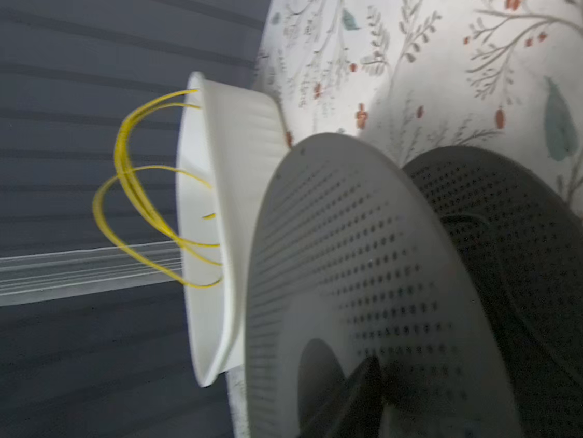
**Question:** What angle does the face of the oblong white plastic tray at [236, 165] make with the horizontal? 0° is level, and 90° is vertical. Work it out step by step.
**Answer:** Normal (right, down, forward): x=0.40, y=-0.55, z=-0.73
Up: x=-0.95, y=0.05, z=-0.31
Result: 79°

